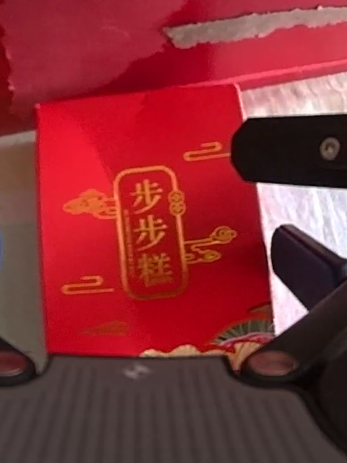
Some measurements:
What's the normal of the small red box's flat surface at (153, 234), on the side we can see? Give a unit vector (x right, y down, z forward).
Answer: x=0.03, y=-0.15, z=-0.99
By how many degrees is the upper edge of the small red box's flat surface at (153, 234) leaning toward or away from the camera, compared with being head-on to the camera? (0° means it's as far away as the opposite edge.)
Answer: 8° away.
